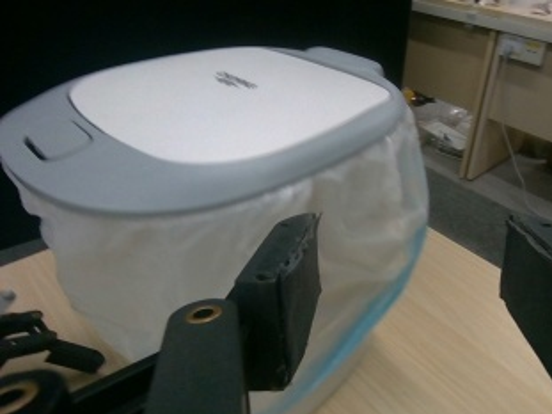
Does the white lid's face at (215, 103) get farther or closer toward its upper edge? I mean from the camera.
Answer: farther
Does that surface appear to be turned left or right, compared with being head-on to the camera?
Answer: left
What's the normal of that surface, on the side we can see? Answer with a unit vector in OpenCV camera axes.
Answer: (-0.11, -0.79, -0.60)
